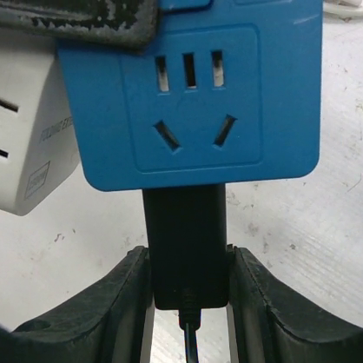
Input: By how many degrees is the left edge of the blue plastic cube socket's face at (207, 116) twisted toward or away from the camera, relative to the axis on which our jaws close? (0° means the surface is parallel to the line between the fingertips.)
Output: away from the camera by 4°
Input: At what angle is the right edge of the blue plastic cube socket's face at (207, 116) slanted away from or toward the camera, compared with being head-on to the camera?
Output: toward the camera by 3°
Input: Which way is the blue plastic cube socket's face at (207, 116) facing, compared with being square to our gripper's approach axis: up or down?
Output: up
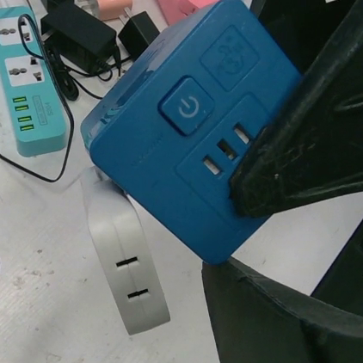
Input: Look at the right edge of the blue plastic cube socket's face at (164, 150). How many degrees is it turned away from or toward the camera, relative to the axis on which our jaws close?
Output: away from the camera by 7°
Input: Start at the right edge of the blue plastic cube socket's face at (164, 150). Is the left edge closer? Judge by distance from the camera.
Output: yes
